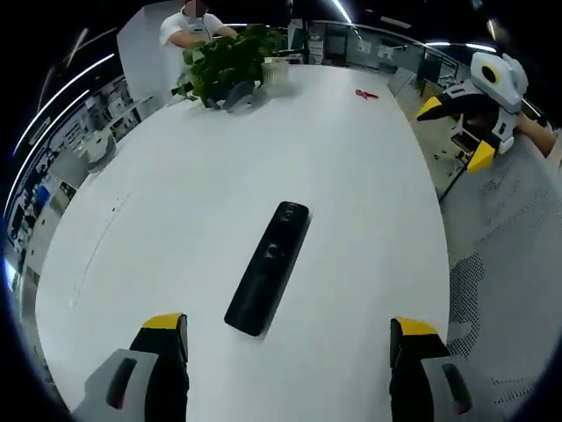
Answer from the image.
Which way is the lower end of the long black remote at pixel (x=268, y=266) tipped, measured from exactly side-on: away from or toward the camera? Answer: Toward.
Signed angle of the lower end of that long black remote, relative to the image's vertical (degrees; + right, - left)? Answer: -24
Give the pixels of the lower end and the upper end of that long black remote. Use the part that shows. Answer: (x=240, y=330) and (x=297, y=203)
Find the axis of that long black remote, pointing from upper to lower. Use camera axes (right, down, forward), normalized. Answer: x=-0.38, y=0.75, z=-0.54
